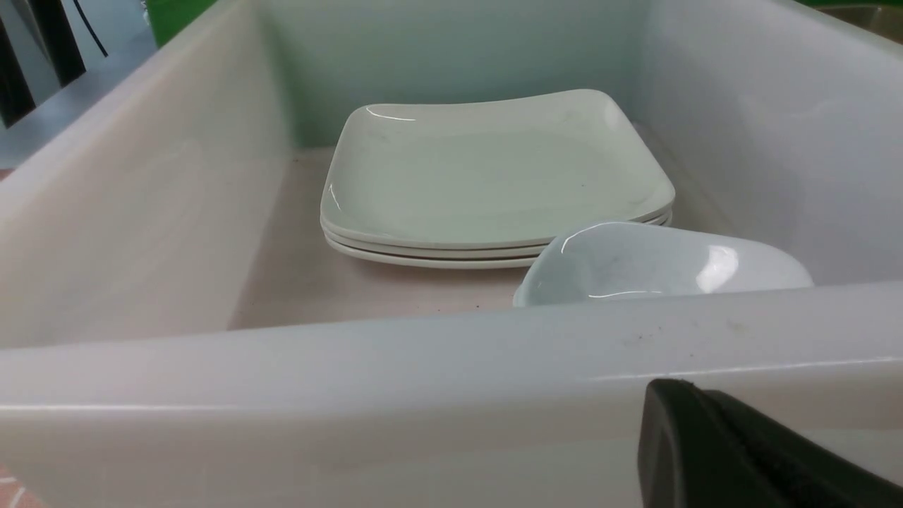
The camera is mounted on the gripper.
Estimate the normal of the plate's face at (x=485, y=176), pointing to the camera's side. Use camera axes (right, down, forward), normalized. (-0.06, -0.81, -0.59)
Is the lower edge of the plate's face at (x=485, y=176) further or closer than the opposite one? closer
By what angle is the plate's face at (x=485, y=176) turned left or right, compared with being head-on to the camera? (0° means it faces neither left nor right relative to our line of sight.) 4 deg left
